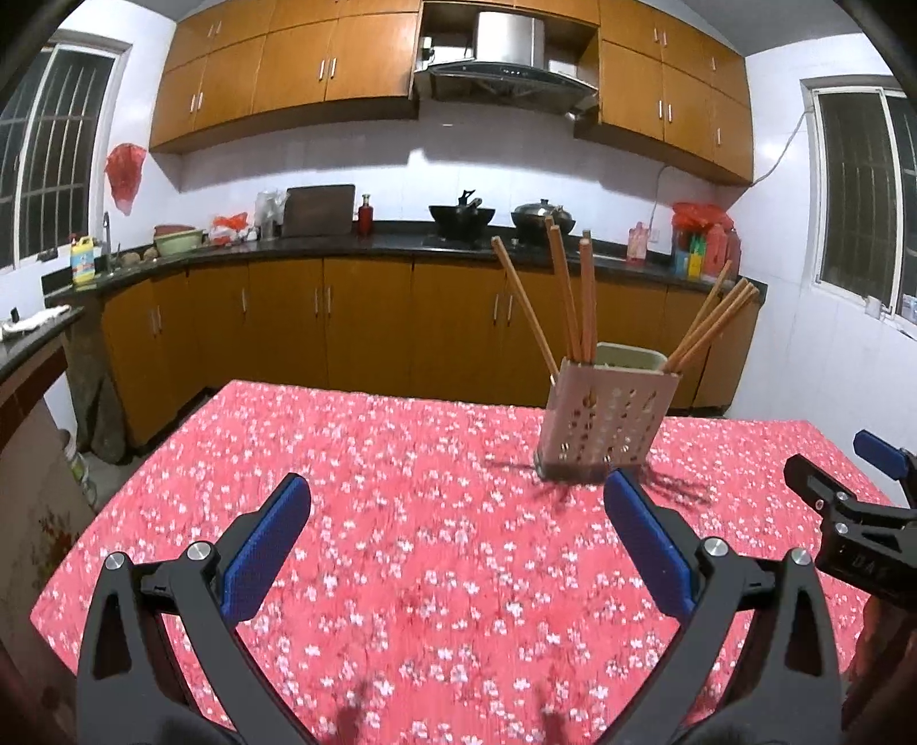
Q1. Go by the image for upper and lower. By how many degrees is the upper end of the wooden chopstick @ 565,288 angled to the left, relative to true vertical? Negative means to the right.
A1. 19

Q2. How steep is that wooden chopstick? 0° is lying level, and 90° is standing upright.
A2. 66°

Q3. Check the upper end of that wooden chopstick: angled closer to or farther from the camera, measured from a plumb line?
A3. closer

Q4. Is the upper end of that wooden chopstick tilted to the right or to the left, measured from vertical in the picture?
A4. left

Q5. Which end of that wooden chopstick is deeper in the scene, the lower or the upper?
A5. lower

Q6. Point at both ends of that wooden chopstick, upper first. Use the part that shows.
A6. 549,216 and 577,361

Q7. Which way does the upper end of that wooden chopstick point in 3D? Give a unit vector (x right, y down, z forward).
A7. (-0.30, -0.79, -0.53)

